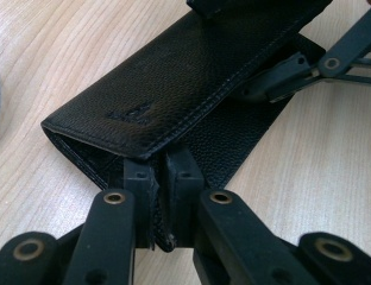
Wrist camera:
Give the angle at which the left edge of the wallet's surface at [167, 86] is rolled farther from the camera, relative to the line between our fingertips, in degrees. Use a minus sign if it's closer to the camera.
17
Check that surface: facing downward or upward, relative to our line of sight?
Up.
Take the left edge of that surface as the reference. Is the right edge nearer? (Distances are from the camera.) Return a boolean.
True
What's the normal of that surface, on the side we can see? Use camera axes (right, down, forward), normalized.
(-0.14, -0.69, -0.71)
